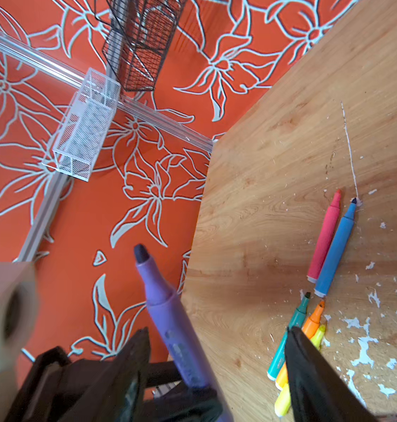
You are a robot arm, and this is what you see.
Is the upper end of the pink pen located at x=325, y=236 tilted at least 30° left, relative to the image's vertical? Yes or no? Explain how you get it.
Ends: upper x=340, y=190; lower x=311, y=282
Result: no
